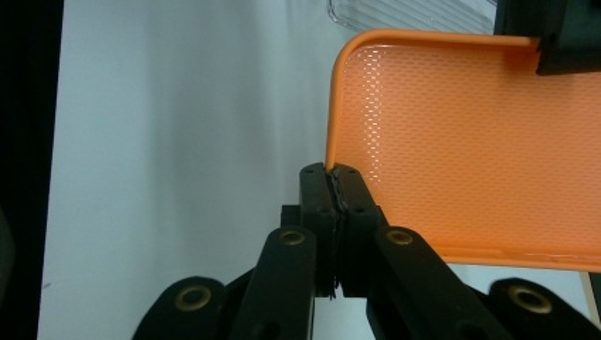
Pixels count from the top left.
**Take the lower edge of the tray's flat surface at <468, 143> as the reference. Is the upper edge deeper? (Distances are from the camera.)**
No.

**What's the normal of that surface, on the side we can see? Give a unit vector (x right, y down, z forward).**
(-0.03, 0.29, -0.96)

